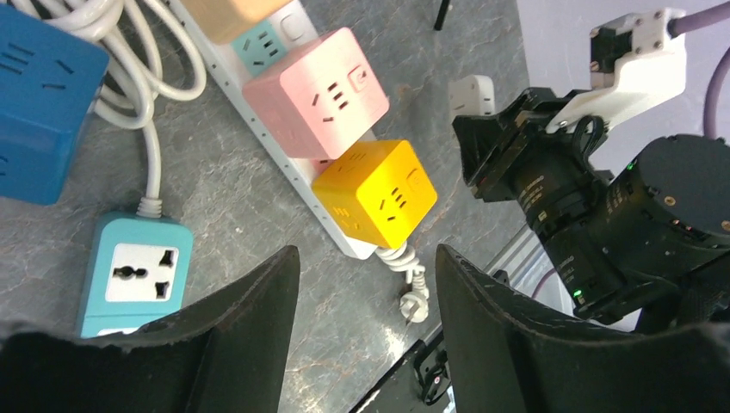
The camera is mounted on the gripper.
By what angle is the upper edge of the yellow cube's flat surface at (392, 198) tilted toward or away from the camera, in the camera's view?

Toward by 6 deg.

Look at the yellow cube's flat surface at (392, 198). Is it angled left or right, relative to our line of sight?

Right.

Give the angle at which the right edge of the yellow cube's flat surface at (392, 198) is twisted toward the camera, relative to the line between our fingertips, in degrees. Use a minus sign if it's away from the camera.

-37

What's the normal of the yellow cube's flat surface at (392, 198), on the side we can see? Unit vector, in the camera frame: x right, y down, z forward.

x=0.59, y=0.09, z=-0.80

